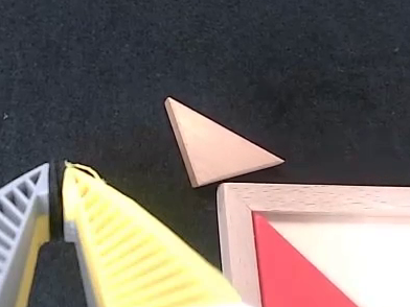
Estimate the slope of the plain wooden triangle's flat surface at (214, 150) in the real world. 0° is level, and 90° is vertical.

2 deg

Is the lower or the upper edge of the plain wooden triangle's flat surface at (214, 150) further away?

upper

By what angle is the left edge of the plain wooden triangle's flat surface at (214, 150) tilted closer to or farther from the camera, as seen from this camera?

closer by 17 deg

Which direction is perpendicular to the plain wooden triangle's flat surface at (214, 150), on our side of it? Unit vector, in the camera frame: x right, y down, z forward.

x=0.27, y=-0.23, z=-0.94

